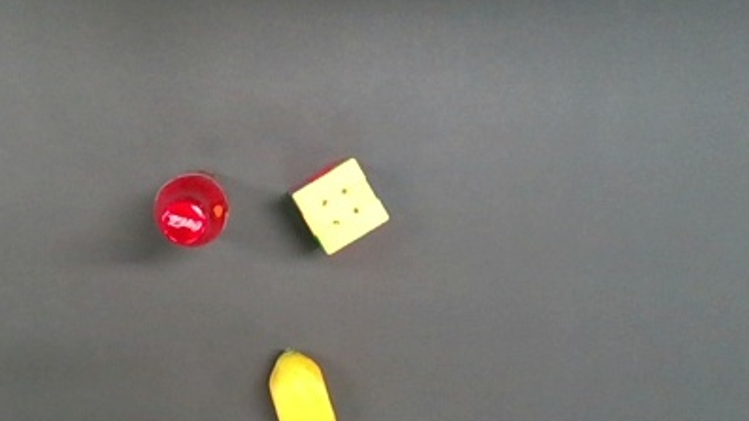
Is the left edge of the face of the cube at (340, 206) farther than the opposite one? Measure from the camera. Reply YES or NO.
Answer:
NO
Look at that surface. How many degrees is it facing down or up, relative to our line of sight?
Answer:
3° down
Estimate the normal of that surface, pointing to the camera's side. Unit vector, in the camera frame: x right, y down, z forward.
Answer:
[0.19, 0.06, -0.98]
